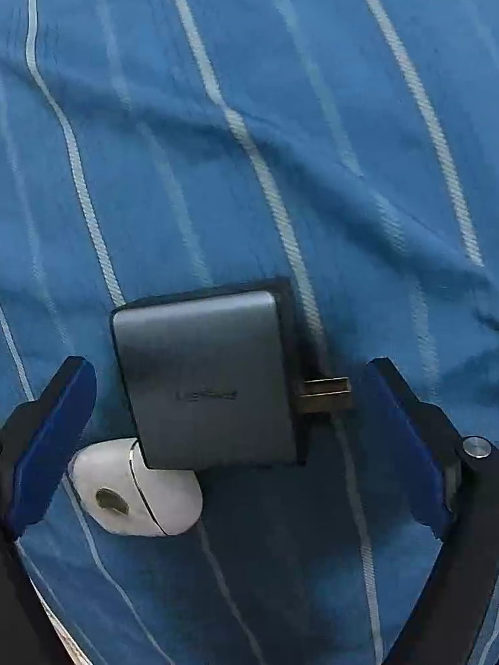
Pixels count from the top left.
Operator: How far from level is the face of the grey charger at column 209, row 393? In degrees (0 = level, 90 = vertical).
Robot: 7 degrees.
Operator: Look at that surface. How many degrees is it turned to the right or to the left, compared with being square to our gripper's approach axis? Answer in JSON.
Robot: {"direction": "left", "degrees": 22}
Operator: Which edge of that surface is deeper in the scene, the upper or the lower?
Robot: Lower.
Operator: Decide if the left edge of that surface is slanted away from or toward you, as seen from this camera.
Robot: Away.
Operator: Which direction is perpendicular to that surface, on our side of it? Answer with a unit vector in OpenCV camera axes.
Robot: [-0.31, 0.22, -0.92]
